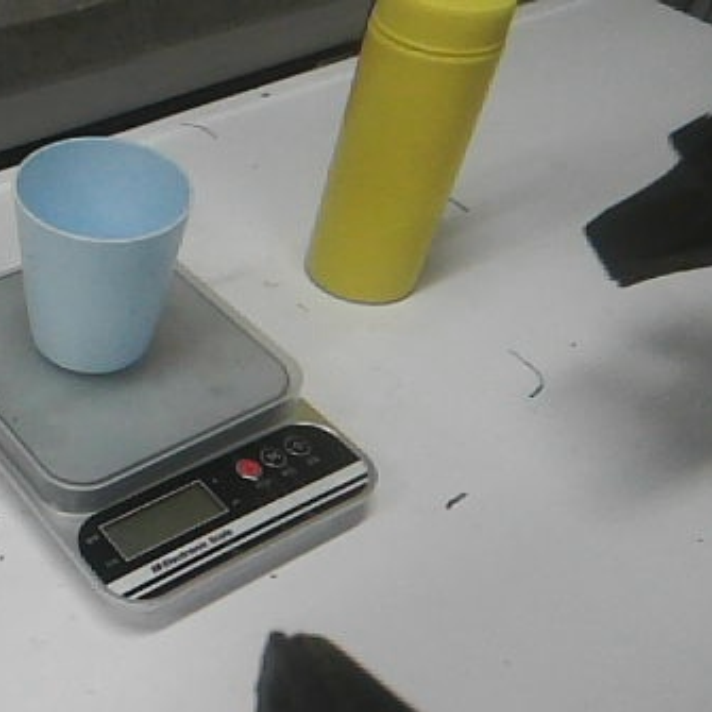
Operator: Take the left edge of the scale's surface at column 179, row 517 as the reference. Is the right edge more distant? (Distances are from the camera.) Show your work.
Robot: Normal (right, down, forward): [0.33, -0.68, -0.66]
Result: Yes
